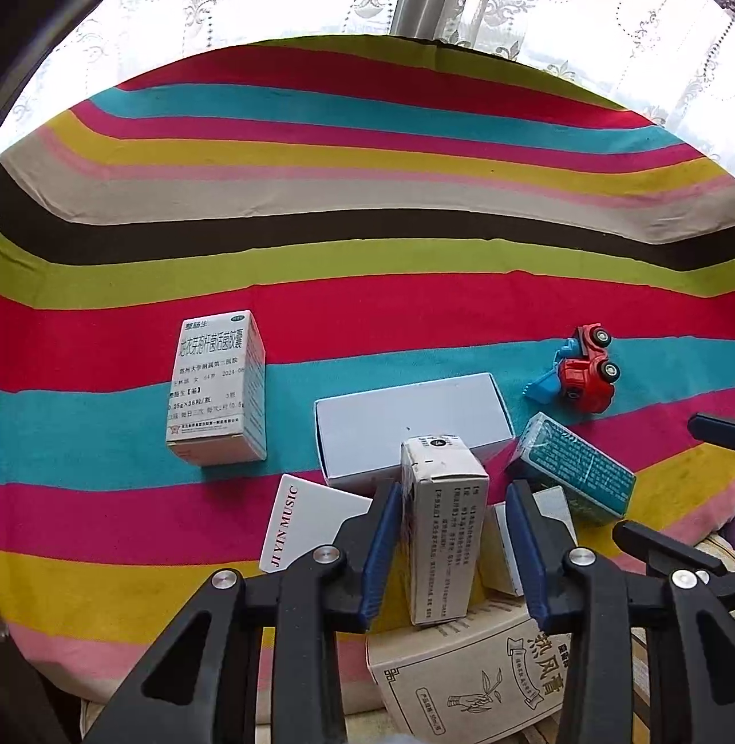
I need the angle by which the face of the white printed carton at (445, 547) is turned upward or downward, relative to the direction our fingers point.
0°
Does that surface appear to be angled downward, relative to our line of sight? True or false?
true
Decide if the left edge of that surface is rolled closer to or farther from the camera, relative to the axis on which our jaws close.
closer to the camera
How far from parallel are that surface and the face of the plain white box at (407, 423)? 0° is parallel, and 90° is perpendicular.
42°
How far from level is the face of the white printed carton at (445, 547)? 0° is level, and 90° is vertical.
42°
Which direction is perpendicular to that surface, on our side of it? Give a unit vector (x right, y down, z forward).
[0.03, 0.20, -0.98]
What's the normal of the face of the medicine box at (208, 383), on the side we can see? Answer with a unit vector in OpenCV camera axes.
[0.02, -0.49, -0.87]
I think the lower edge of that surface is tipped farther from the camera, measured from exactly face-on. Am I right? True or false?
false
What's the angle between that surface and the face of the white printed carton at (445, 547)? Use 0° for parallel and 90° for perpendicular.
40°
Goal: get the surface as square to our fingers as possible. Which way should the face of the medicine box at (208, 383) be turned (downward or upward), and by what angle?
turn it 41° downward
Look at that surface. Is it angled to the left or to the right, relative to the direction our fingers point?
to the right
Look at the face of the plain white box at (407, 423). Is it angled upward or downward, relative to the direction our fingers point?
upward
